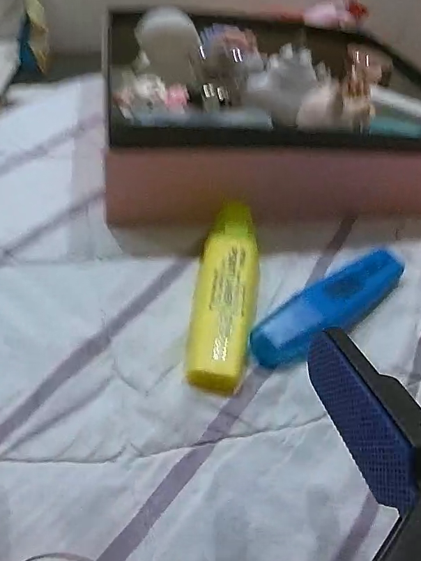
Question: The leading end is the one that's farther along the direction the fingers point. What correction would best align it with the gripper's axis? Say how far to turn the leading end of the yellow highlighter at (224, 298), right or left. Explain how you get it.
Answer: Ends: upper (238, 202); lower (205, 393)
Axis, lower to upper (right, down, forward): [0.14, -0.75, 0.64]
Fingers: [-0.19, -0.42, 0.89]
Result: Turn it 18° left.

